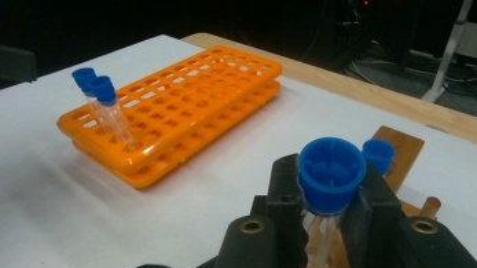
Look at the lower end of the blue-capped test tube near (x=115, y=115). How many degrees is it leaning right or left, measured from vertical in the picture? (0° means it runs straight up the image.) 25° right.
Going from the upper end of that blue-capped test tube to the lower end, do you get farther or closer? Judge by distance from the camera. Farther.
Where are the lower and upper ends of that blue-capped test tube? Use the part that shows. (x=131, y=150) and (x=96, y=77)
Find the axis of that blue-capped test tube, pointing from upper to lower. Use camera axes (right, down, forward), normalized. [0.06, 0.73, 0.68]
